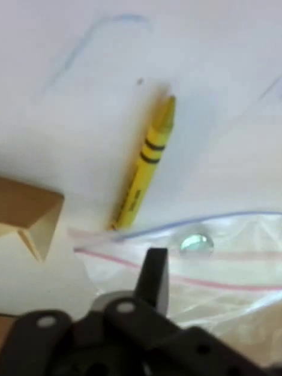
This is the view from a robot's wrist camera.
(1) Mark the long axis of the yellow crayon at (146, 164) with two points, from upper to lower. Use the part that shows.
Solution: (173, 96) and (119, 231)
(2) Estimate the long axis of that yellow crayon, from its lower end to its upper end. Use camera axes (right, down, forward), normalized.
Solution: (0.27, -0.68, -0.68)
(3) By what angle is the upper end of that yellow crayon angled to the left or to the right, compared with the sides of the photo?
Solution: right by 21 degrees
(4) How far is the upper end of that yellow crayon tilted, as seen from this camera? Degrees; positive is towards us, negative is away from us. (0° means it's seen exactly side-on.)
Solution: 41
